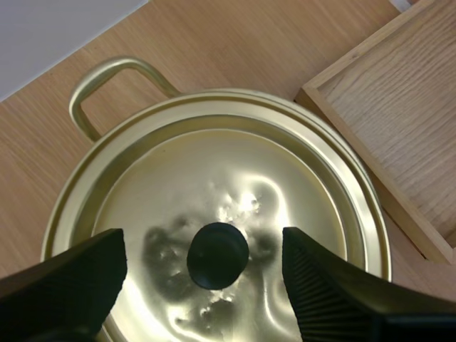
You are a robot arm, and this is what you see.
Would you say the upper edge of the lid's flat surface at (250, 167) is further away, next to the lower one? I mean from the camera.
yes
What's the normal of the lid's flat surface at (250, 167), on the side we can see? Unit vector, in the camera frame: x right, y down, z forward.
[-0.02, -0.17, -0.99]
